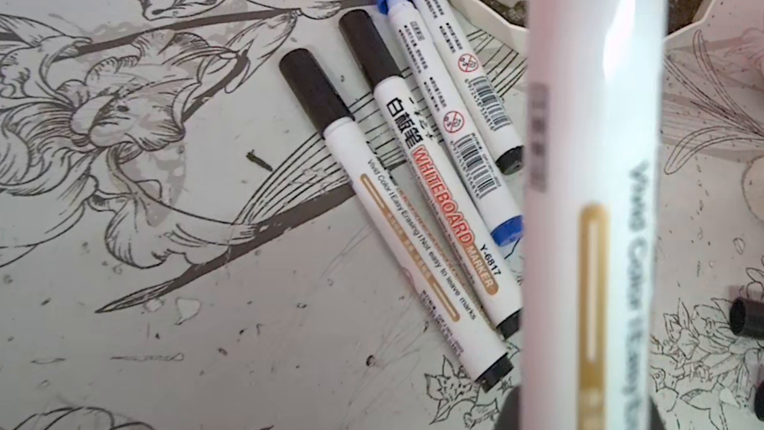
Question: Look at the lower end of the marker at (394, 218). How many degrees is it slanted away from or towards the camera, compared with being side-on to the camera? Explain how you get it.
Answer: Ends: lower (497, 383); upper (289, 51)
Axis, upper to lower (right, down, forward): [0.52, 0.80, -0.31]
Result: 19 degrees towards

